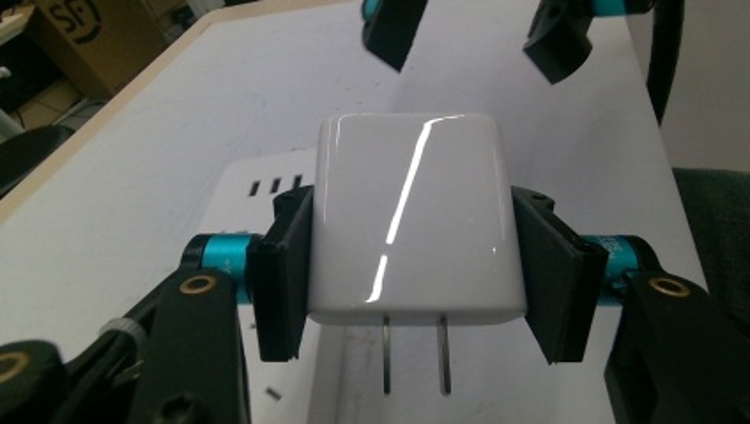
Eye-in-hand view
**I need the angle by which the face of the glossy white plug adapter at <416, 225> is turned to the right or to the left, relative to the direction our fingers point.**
3 degrees to the left

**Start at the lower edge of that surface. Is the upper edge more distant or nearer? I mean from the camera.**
more distant

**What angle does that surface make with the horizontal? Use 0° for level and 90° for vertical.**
24 degrees

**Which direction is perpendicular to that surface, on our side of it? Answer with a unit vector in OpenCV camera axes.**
(-0.04, -0.34, -0.94)

